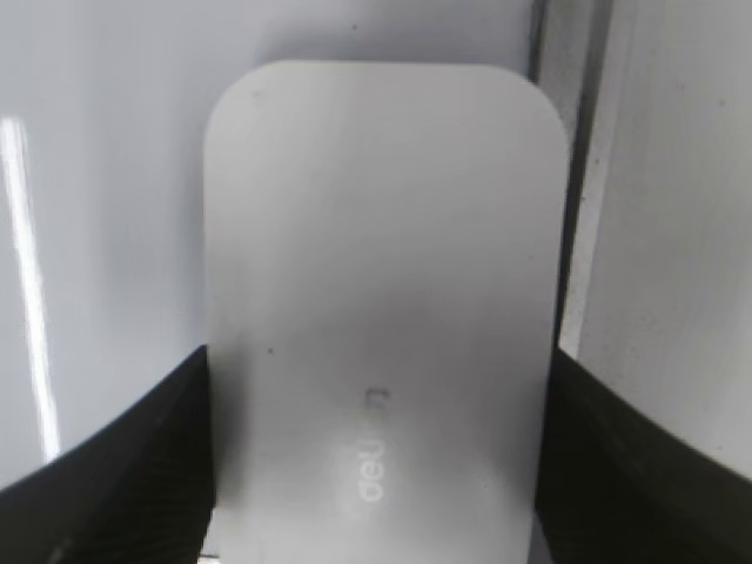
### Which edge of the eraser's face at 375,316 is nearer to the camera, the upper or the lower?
the upper edge

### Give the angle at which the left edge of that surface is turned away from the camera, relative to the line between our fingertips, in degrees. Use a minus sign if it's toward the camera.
1

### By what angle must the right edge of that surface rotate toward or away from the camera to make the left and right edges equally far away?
0 degrees

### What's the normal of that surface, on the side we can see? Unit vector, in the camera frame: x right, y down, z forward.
x=0.00, y=0.17, z=-0.98

